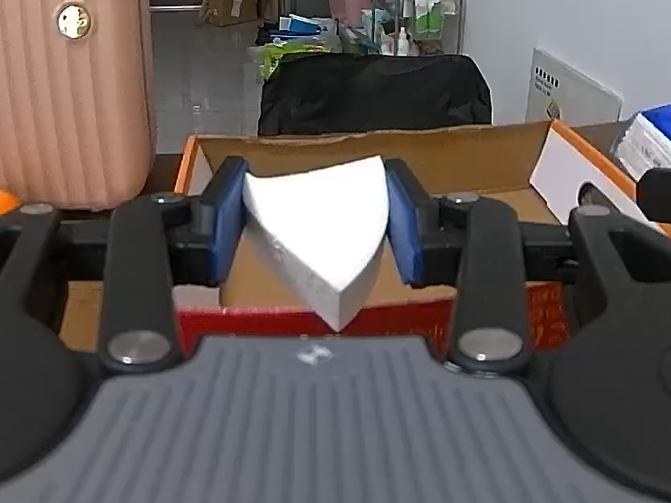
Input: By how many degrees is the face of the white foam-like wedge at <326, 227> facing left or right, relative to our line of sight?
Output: 1 degree right
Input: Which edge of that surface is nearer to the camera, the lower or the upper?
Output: lower
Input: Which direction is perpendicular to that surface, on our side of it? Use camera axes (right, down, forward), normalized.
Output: x=0.03, y=-0.50, z=-0.87
